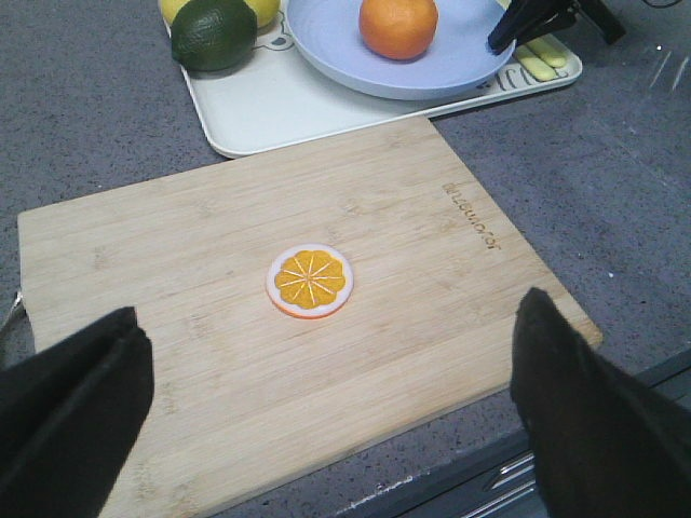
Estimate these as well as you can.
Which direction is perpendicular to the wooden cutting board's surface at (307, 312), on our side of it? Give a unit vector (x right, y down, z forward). [0.04, -0.59, -0.80]
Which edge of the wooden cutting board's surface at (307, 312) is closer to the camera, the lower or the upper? lower
